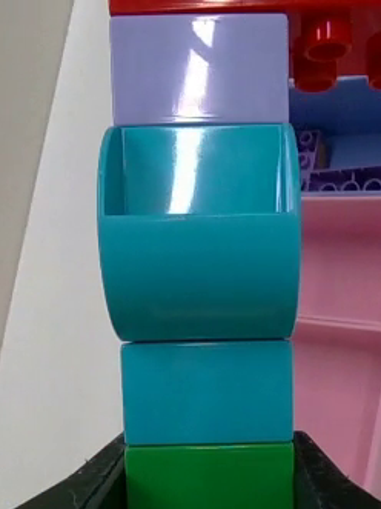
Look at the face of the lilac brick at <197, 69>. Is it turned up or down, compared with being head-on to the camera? Up.
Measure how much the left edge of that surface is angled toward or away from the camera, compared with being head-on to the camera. 3° away.
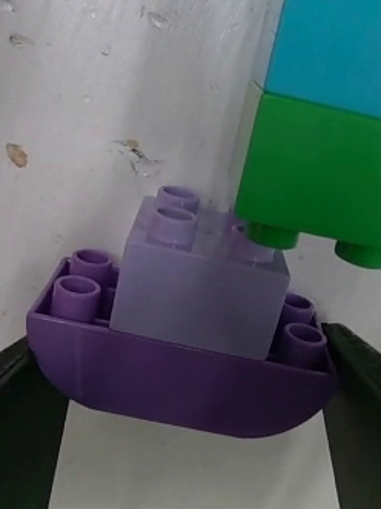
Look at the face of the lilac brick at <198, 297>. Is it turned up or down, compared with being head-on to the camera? Down.
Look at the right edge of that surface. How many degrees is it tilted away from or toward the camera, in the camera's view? 0°.
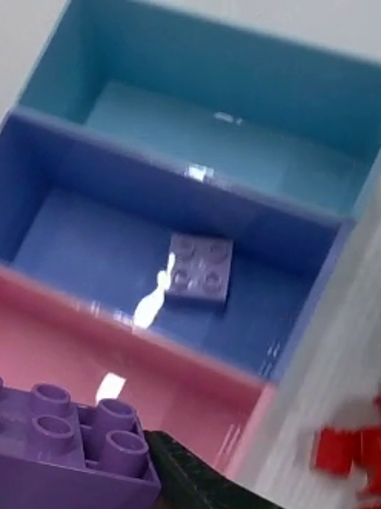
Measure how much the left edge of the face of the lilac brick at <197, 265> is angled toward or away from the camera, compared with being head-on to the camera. 3° toward.
